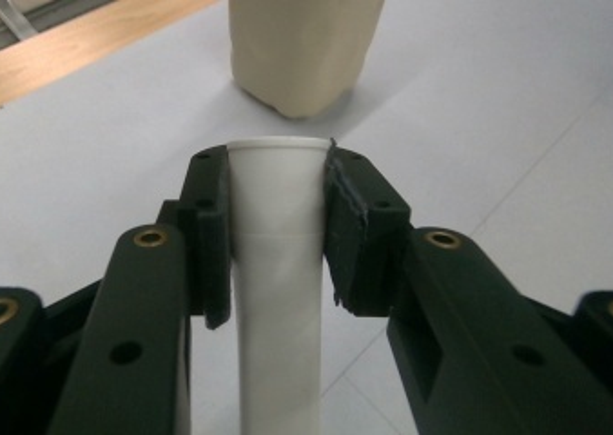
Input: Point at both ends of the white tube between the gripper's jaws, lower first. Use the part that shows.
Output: 285,434 and 272,136
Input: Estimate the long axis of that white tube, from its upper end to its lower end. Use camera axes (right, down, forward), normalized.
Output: (0.03, 0.99, 0.14)
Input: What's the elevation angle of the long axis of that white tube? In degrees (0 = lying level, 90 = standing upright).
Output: 39°
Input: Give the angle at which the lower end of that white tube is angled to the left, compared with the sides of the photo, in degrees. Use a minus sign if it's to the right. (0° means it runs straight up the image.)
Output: -3
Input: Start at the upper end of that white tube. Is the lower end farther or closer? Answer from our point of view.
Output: Farther
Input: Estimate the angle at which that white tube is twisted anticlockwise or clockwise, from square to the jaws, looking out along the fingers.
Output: Anticlockwise by 3°
